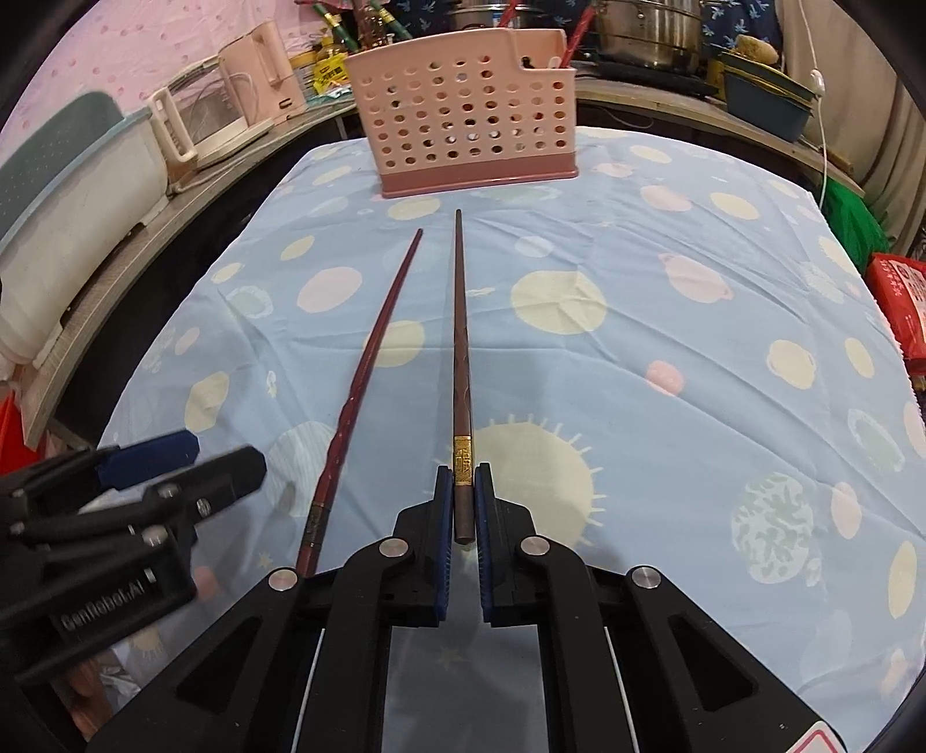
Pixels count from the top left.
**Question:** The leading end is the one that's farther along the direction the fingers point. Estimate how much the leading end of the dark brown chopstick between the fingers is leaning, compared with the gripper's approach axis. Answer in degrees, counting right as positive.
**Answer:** -2

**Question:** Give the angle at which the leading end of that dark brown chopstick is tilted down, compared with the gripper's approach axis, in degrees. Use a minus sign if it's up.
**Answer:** -36

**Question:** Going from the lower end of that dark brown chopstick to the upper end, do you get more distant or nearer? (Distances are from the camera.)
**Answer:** more distant

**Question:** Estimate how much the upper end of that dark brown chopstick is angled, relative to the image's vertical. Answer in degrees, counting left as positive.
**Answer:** 1

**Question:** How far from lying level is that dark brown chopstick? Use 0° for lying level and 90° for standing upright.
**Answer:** 6°

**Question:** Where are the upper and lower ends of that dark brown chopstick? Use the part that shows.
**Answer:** 458,210 and 465,545

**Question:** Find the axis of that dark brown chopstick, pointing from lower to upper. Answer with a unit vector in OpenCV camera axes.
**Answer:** [-0.02, -0.75, 0.66]

